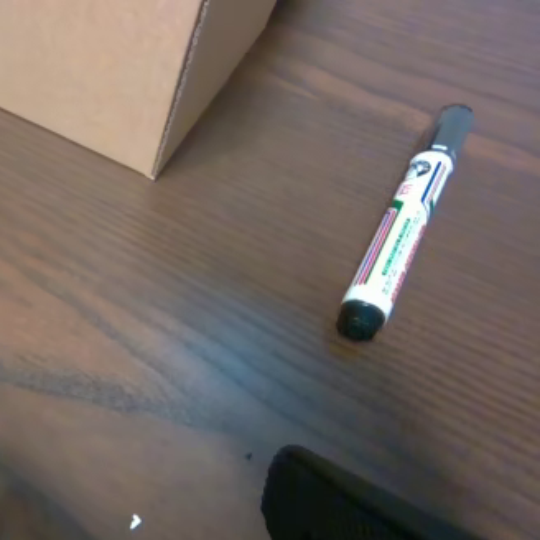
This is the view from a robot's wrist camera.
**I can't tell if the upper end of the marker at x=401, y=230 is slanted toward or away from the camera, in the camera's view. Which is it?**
away

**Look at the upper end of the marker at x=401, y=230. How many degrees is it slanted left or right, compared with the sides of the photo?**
right by 25 degrees

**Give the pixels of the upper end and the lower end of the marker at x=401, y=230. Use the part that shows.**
x=461, y=105 and x=350, y=339

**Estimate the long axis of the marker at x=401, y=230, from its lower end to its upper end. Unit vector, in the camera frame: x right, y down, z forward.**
(0.36, -0.67, 0.65)

